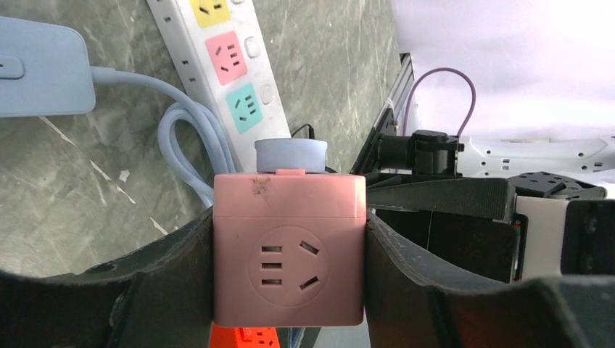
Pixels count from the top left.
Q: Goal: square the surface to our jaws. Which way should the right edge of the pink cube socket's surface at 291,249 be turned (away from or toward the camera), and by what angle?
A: Turn it 2° toward the camera
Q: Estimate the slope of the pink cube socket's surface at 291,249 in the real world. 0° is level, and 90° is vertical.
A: 55°
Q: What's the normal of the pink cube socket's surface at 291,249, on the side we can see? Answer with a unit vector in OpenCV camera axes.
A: (0.04, 0.00, -1.00)
